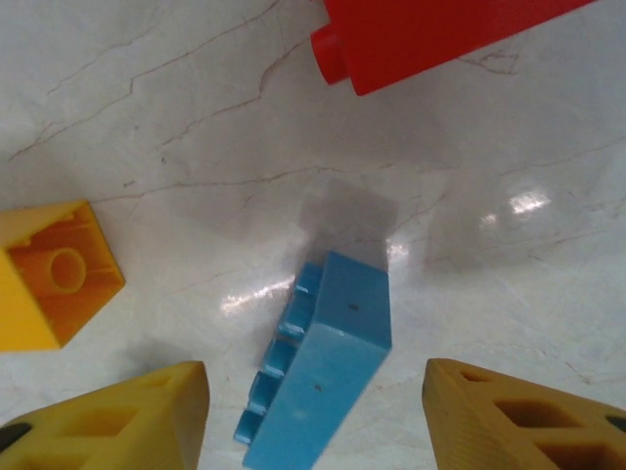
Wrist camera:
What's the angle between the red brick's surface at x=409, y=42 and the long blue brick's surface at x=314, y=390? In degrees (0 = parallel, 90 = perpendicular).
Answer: 7°
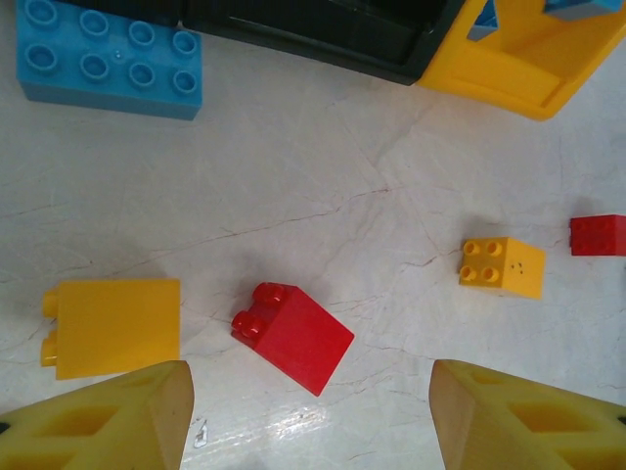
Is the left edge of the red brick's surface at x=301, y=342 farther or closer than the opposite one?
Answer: closer
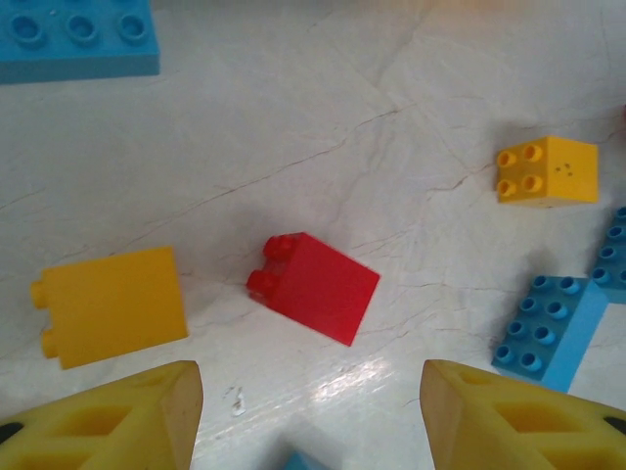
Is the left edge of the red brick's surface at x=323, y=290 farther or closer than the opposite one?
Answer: closer
